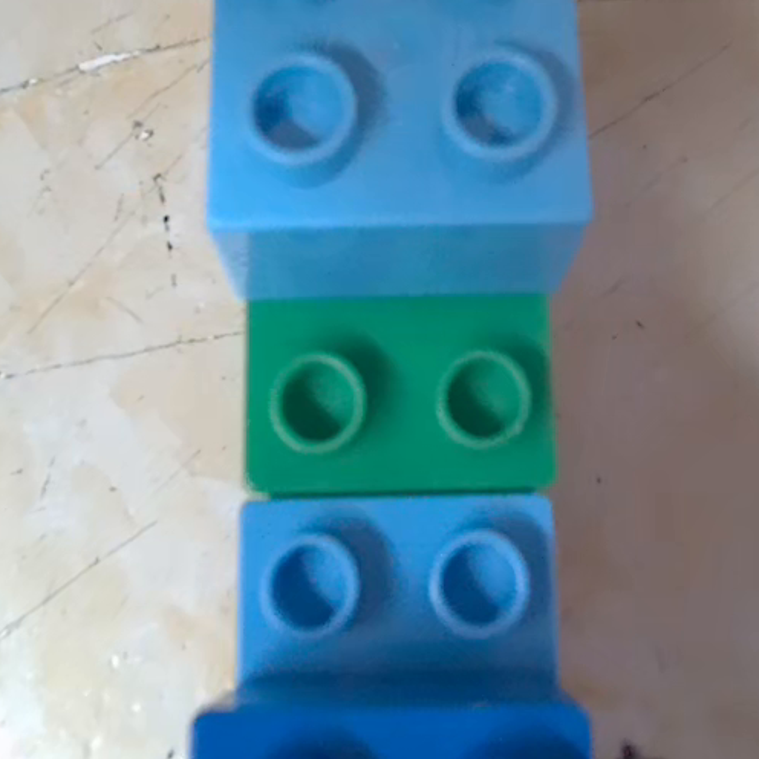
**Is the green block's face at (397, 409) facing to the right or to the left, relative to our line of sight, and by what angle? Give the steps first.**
Normal (right, down, forward): x=-0.04, y=-0.09, z=-1.00
Result: 1° left

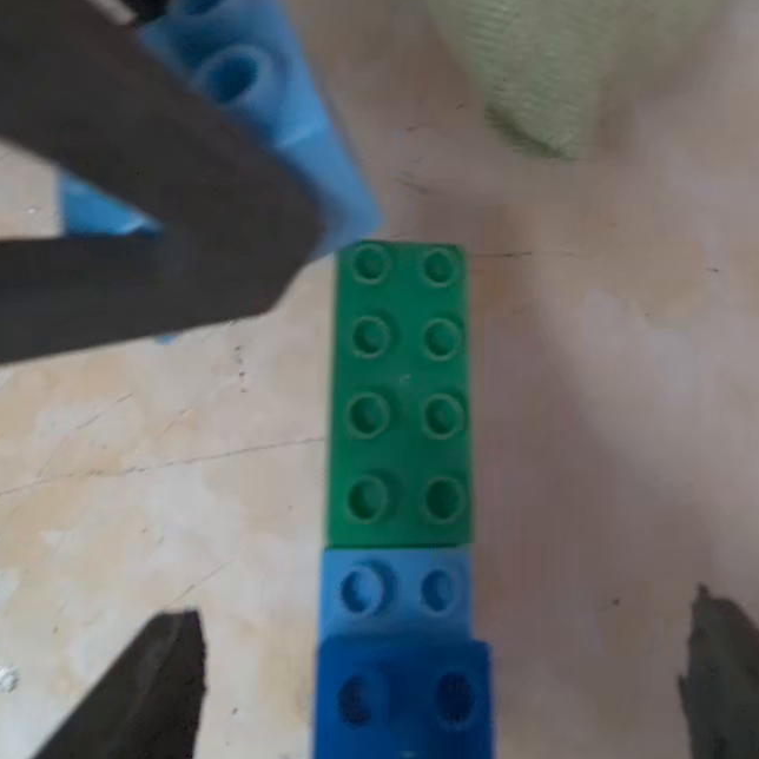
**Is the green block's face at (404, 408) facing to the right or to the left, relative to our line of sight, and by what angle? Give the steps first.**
Normal (right, down, forward): x=0.02, y=-0.20, z=-0.98
Result: 3° right

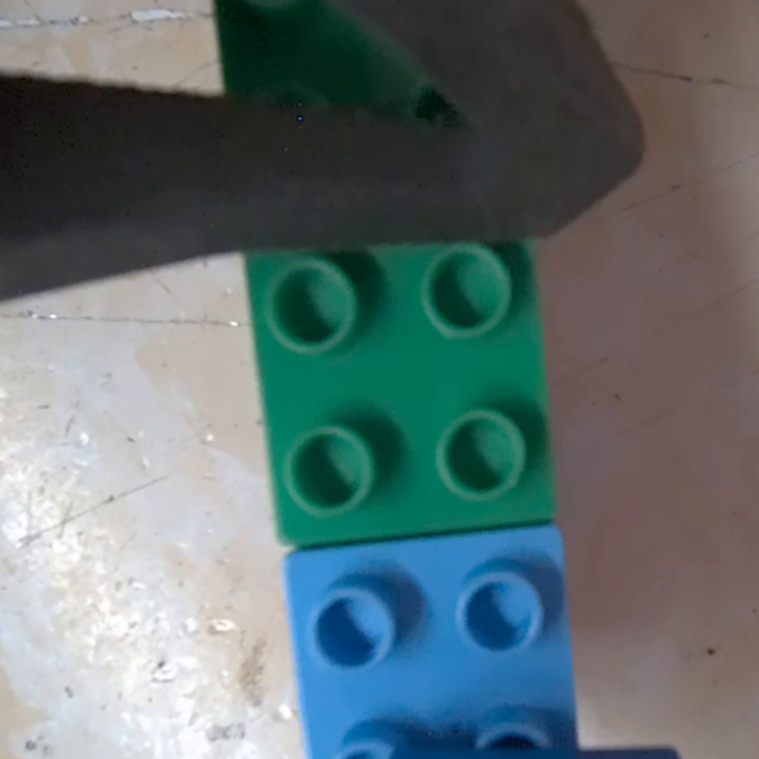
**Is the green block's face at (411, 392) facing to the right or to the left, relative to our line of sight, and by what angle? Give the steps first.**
Normal (right, down, forward): x=-0.14, y=-0.01, z=-0.99
Result: 6° left

